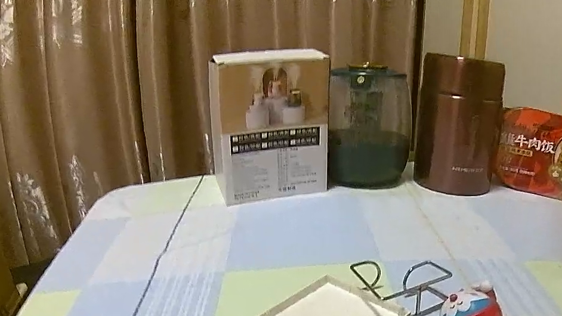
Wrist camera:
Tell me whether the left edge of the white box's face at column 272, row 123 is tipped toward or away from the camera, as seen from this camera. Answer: Toward.
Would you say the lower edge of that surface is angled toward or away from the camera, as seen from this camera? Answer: Away.
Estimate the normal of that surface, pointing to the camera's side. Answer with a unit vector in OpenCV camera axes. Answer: (0.22, 0.24, -0.95)
